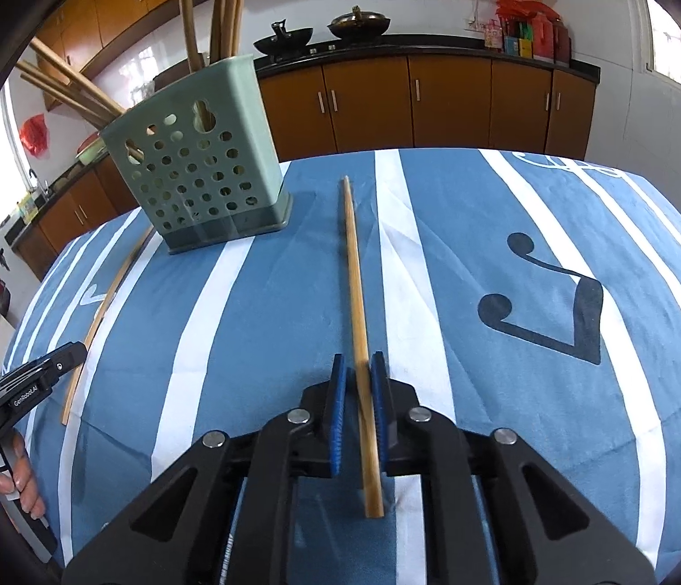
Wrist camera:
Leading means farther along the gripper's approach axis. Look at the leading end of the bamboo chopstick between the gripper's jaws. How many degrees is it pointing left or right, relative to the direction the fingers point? left by 5 degrees
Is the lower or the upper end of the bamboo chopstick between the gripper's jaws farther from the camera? the upper end
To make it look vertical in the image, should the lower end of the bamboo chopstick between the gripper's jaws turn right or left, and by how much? turn it left by 5 degrees
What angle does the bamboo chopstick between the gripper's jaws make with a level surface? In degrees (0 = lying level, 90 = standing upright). 1 degree
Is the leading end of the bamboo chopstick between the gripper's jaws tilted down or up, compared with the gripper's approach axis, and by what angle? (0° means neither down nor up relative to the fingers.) up by 35 degrees
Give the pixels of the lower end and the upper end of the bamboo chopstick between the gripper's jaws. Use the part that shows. (375, 517) and (346, 176)
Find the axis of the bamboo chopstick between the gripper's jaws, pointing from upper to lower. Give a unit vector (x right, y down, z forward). x=0.03, y=0.76, z=-0.65
